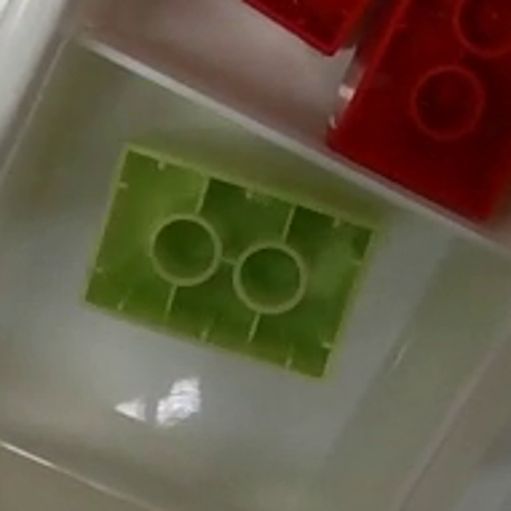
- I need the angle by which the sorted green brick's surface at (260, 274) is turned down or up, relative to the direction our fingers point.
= 33° up
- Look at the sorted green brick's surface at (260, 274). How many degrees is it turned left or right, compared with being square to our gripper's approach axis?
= 1° right
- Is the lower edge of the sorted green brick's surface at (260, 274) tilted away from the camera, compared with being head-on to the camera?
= yes
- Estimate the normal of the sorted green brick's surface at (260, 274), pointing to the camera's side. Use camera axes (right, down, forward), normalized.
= [-0.02, 0.30, -0.96]
